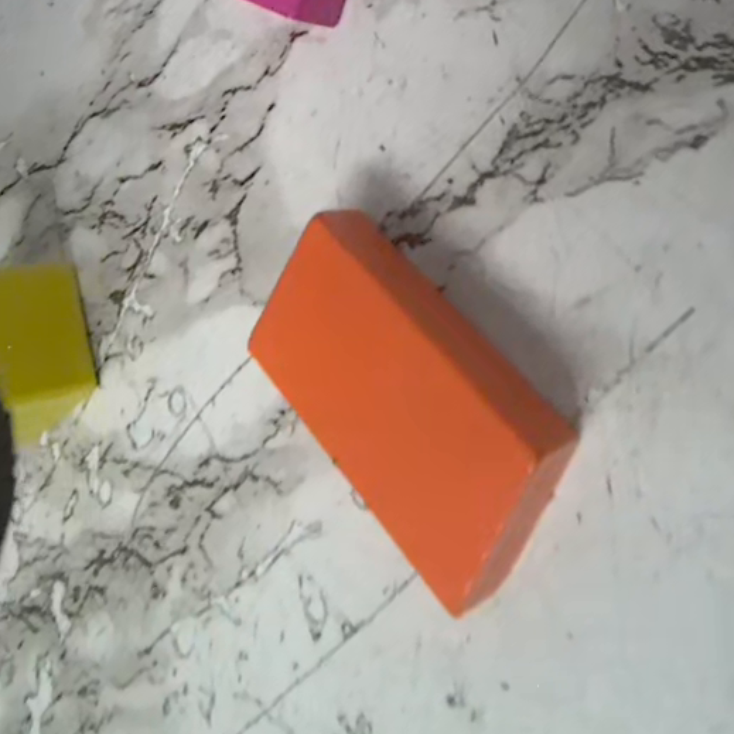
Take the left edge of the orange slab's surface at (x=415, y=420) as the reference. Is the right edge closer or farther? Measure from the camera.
Closer

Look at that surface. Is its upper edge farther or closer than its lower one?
Closer

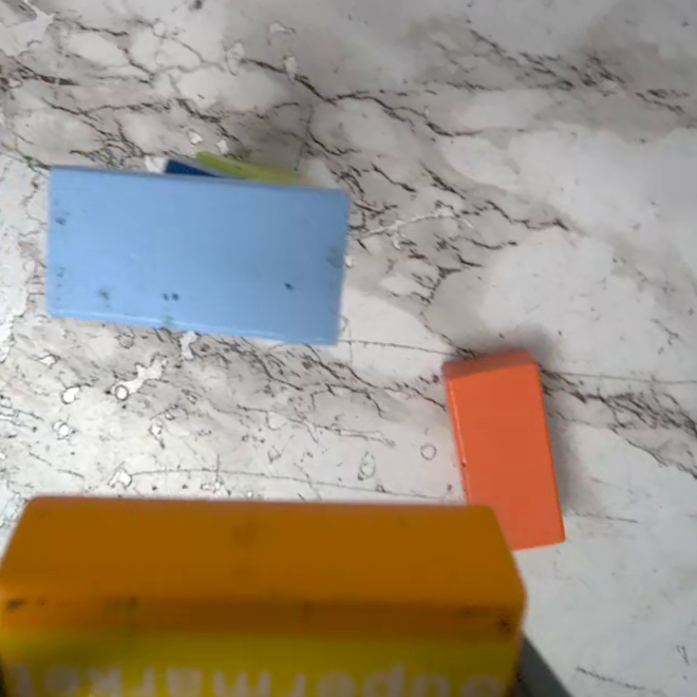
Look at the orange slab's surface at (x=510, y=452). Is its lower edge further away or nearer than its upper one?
Further away

